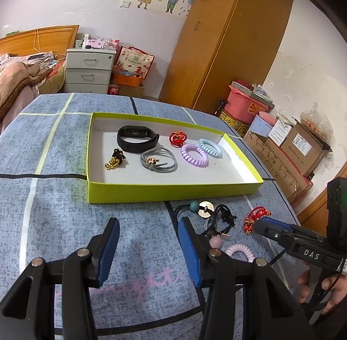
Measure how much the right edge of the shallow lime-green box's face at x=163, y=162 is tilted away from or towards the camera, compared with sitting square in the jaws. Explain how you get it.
Normal (right, down, forward): x=0.37, y=-0.69, z=-0.62
Line between the fingertips: x=0.99, y=0.01, z=0.17
Result: Away from the camera by 14°
